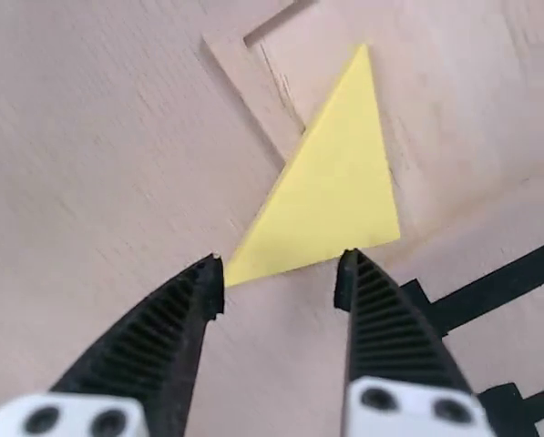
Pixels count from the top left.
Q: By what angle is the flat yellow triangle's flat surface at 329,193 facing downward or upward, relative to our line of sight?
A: 20° down
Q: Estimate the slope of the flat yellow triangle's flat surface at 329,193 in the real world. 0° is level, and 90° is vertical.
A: 1°
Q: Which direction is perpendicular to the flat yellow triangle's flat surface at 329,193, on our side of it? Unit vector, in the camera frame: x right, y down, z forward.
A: [0.06, 0.40, -0.91]
